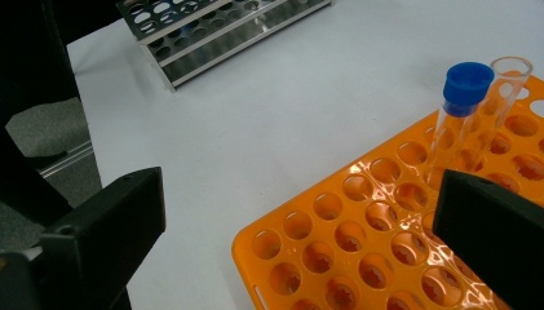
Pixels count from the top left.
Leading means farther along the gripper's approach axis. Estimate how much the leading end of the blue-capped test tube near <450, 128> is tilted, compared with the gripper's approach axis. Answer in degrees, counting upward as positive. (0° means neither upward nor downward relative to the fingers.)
-47
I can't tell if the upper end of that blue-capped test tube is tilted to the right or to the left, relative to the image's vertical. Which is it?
To the right
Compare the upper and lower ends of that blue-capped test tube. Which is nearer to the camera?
The upper end
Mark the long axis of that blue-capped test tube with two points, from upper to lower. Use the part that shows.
<475, 63> and <428, 186>
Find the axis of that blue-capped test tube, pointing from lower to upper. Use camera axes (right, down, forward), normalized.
x=-0.32, y=-0.46, z=-0.83
